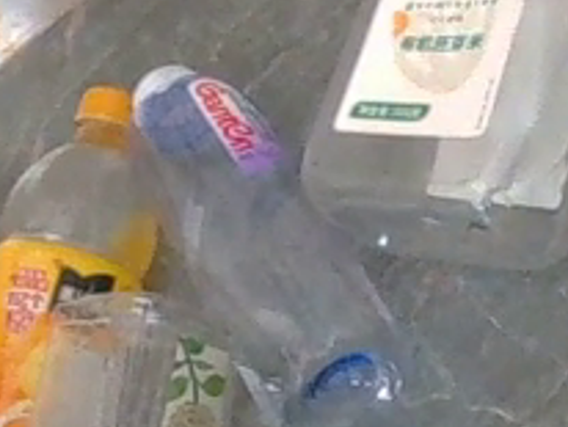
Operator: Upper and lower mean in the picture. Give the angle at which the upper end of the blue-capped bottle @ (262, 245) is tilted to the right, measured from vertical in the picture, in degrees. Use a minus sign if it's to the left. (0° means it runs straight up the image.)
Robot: -29
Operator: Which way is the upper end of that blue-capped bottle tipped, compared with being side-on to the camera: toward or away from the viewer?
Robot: away from the viewer
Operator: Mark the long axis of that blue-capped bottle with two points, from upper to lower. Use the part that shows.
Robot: (163, 66) and (361, 422)
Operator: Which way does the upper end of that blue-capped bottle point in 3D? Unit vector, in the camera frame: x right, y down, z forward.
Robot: [-0.38, -0.64, 0.67]
